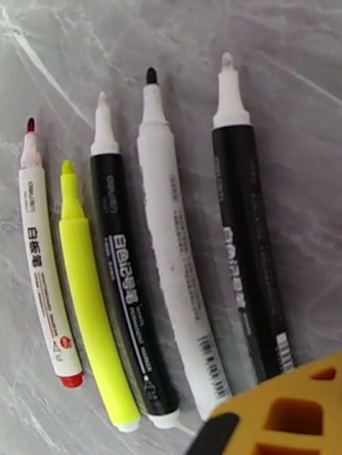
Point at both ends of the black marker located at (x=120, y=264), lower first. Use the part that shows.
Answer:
(x=170, y=428) and (x=103, y=93)
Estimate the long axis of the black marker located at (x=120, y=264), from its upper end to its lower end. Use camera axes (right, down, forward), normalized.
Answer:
(0.16, 0.99, -0.02)
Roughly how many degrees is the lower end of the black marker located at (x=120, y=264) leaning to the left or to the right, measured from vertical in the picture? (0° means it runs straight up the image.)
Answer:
11° to the right
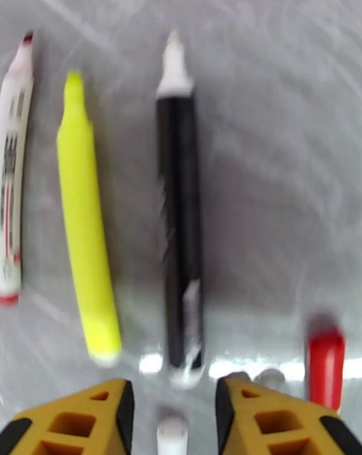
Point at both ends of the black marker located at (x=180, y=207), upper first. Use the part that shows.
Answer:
(x=172, y=31) and (x=187, y=386)
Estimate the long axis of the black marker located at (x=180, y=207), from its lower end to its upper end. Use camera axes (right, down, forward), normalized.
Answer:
(-0.04, -1.00, -0.09)
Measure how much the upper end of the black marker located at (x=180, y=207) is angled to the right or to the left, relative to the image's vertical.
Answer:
2° to the left
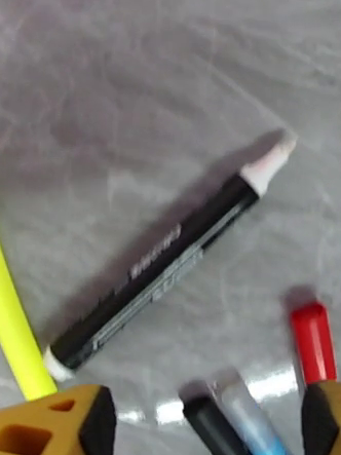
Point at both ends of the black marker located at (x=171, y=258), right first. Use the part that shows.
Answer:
(x=294, y=139) and (x=49, y=372)
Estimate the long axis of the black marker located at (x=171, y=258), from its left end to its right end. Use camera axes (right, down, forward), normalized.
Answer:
(0.73, -0.69, 0.00)
